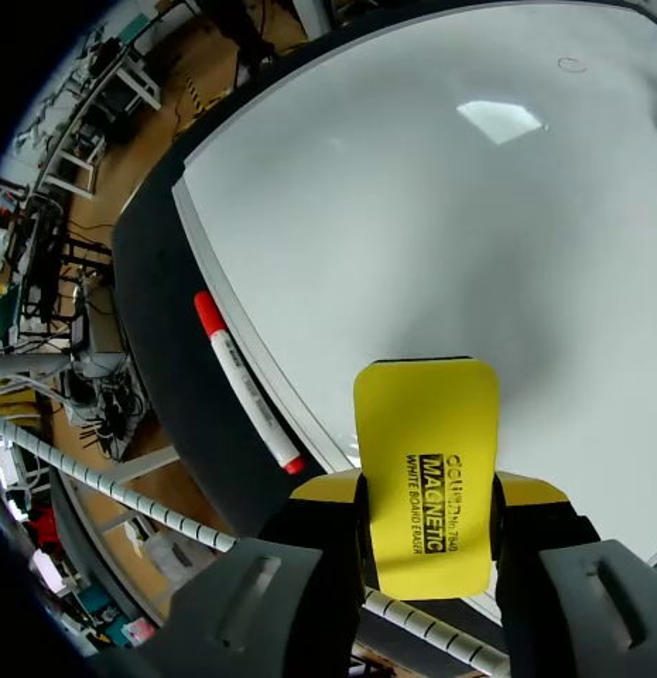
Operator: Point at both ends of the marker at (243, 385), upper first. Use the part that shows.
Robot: (200, 292) and (299, 472)
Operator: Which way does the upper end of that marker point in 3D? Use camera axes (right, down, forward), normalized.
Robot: [-0.53, -0.81, 0.24]
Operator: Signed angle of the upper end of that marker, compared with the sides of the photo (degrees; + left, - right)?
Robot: 29
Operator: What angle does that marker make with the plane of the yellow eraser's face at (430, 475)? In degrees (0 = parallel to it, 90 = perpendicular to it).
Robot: 0°
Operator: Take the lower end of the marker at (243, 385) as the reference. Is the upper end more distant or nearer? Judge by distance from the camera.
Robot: more distant
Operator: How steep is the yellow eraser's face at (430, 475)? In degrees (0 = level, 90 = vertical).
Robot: 1°
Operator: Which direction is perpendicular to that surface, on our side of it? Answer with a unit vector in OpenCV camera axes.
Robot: [-0.34, -0.05, -0.94]
